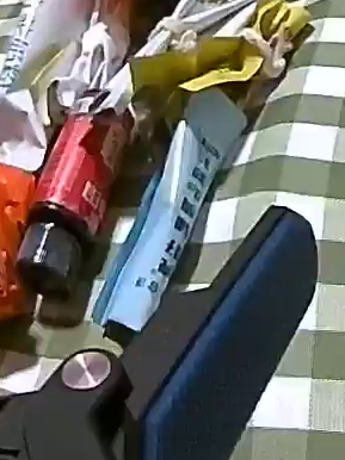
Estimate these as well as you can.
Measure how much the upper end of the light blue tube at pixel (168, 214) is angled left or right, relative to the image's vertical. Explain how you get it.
Ends: upper (226, 95); lower (116, 335)
Result: 24 degrees right
